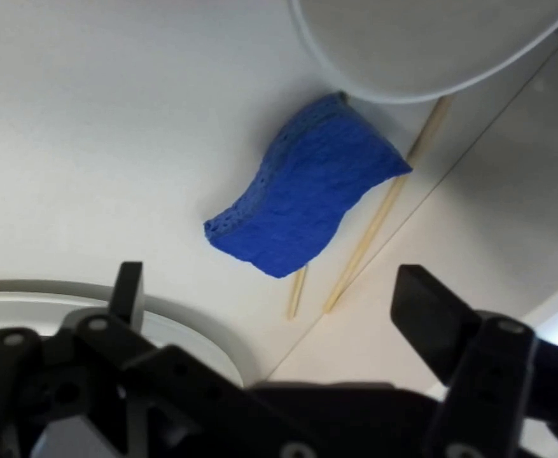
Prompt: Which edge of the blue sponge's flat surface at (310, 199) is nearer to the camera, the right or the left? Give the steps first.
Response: Normal (right, down, forward): x=0.28, y=0.68, z=-0.68
Result: Left.

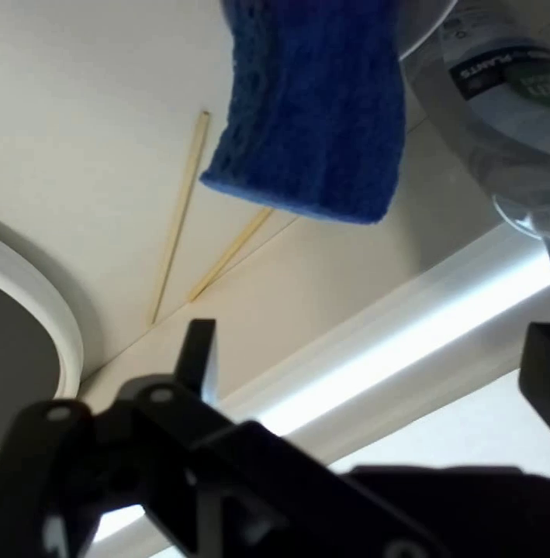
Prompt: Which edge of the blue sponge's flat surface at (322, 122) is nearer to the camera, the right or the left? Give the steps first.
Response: Normal (right, down, forward): x=0.55, y=0.14, z=-0.82
Result: Left.

